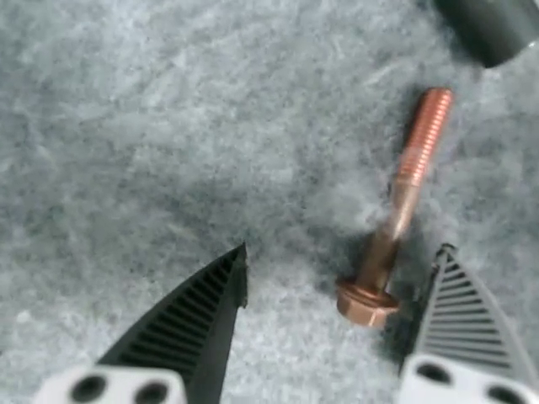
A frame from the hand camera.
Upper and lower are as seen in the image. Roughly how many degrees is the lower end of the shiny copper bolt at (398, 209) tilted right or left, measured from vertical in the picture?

Left by 20°

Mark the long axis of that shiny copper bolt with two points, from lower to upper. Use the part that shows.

(358, 324) and (442, 87)

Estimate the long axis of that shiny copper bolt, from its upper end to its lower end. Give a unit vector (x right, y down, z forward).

(-0.28, 0.95, 0.16)

